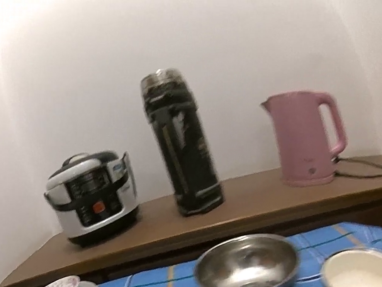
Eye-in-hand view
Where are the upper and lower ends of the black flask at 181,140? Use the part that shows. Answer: 158,70 and 202,213
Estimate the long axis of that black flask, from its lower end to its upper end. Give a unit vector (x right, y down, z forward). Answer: (-0.27, -0.96, 0.02)
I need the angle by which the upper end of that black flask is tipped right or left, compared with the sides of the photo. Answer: left by 17°
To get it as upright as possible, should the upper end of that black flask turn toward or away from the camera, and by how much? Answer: turn it toward the camera by 2°
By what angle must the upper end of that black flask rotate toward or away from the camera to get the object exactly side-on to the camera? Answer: turn it toward the camera by 3°
